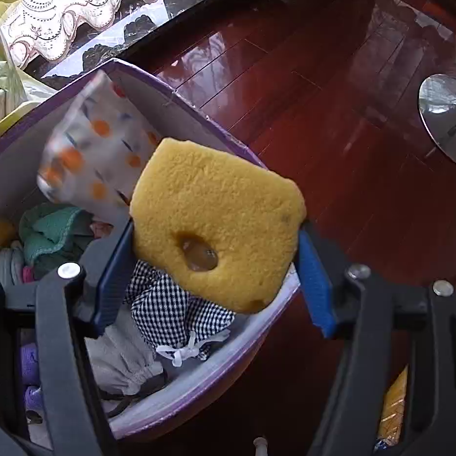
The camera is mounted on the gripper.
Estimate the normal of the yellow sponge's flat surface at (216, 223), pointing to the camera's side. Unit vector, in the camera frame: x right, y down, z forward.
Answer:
[-0.04, -0.12, -0.99]
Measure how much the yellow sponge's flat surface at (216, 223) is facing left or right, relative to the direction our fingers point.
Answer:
6 deg left
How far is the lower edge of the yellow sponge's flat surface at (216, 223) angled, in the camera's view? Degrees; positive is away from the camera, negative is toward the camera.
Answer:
-8
